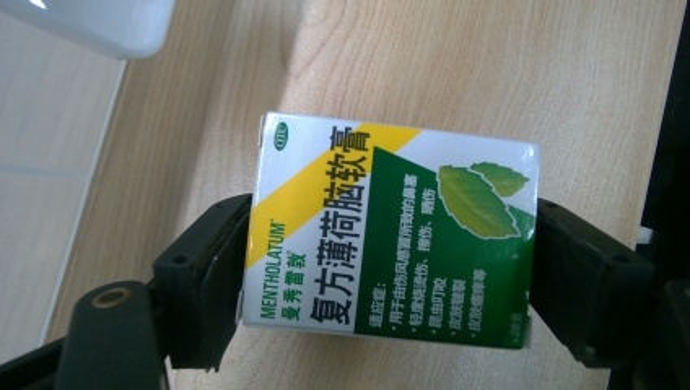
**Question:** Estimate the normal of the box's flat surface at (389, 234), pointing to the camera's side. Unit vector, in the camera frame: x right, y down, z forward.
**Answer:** [0.03, -0.06, -1.00]

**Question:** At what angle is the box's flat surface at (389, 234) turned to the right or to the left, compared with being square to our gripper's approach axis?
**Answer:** 2° to the right

